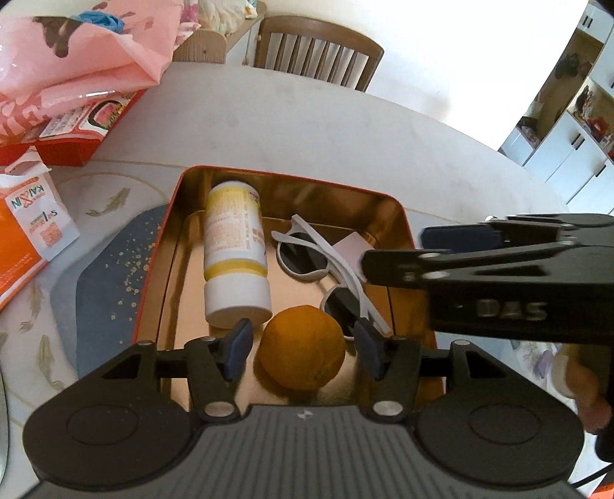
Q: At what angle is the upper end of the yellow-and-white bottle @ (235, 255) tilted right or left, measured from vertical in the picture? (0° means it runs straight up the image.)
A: 6 deg left.
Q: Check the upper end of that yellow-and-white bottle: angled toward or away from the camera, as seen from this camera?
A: Away.
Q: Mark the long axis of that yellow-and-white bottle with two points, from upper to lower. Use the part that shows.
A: (229, 181) and (243, 328)
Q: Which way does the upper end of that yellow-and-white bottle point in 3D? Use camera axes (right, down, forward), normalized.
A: (-0.21, -0.85, 0.48)
